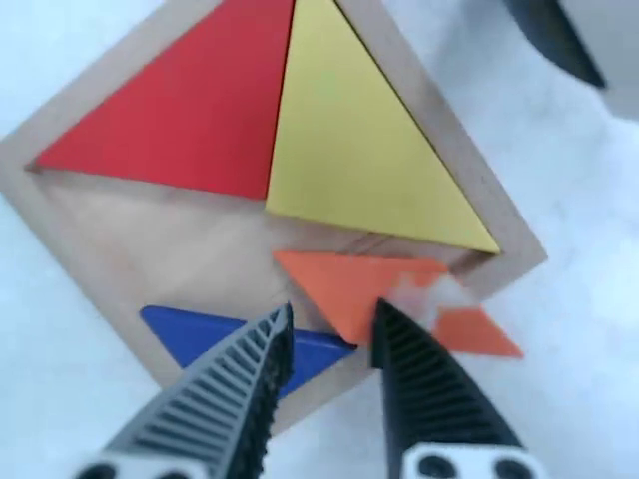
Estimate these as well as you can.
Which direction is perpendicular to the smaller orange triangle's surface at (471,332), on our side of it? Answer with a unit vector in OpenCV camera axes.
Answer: (0.03, 0.12, -0.99)
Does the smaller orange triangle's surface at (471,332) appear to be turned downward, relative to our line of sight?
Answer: Yep.
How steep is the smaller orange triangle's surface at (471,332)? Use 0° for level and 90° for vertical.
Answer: 4 degrees.
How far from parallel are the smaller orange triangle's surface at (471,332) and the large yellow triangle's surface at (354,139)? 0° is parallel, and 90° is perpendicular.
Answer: 4 degrees.
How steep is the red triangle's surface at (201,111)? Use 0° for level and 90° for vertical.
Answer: 1 degree.
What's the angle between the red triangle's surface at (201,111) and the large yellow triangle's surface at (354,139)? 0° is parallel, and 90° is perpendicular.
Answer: 0 degrees.
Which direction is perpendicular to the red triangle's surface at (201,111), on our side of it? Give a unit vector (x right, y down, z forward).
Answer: (-0.03, 0.16, -0.99)
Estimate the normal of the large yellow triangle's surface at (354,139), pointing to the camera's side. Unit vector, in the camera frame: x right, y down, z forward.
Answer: (-0.04, 0.15, -0.99)
